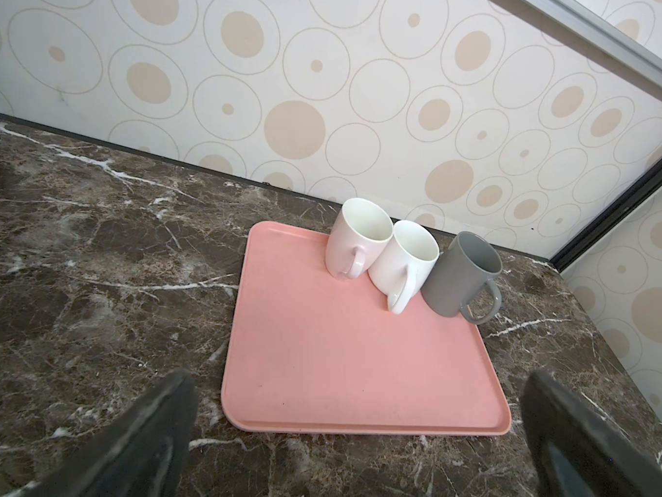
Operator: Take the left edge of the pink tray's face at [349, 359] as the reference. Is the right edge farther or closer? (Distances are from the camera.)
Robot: farther
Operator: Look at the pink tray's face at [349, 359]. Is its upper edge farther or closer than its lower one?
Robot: farther
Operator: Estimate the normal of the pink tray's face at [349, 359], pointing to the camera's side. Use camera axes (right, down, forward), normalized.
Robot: [0.36, -0.64, -0.68]
